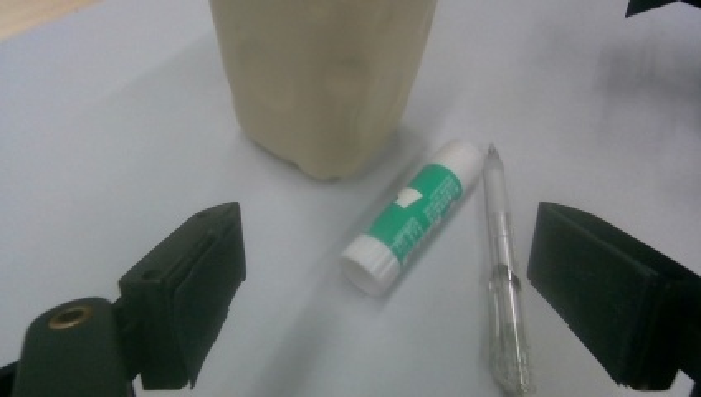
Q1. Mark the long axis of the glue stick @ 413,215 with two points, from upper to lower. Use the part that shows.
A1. 472,144 and 355,284

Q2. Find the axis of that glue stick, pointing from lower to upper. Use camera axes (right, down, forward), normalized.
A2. [0.62, -0.63, 0.47]

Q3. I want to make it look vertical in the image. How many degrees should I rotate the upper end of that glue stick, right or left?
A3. turn it left by 40°

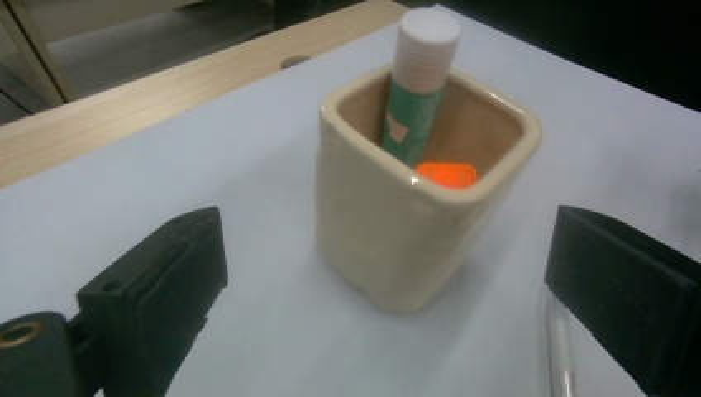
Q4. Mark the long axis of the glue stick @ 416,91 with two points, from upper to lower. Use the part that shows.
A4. 437,9 and 397,163

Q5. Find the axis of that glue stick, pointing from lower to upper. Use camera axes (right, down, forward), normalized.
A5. [0.06, -0.55, -0.83]

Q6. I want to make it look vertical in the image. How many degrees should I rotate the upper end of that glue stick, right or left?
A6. turn it left by 15°

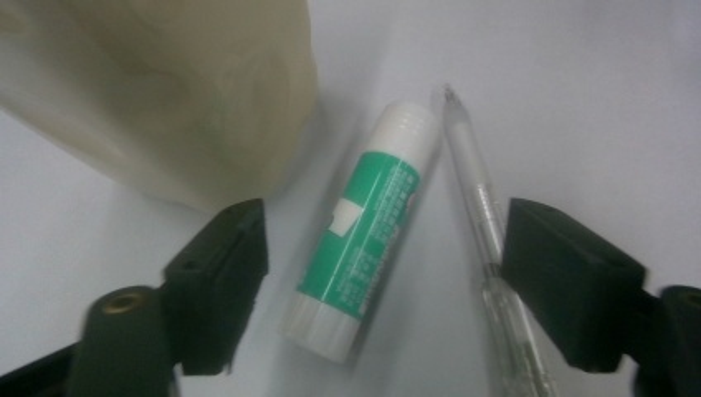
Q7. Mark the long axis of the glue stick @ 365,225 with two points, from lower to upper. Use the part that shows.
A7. 311,350 and 417,105

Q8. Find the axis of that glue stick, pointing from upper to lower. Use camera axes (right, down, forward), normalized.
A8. [-0.39, 0.86, -0.32]

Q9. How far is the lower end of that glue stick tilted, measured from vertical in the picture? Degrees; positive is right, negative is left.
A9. -23

